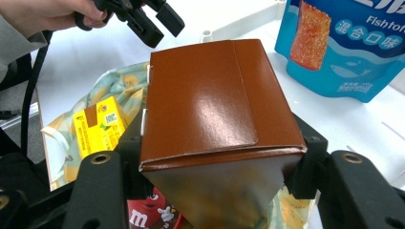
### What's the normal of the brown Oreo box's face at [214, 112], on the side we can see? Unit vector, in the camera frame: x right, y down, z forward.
(-0.05, -0.58, -0.81)

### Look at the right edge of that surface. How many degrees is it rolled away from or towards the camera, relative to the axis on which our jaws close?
3 degrees towards

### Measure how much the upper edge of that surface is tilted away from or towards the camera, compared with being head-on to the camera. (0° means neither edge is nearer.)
36 degrees away

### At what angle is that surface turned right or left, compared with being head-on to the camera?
0 degrees

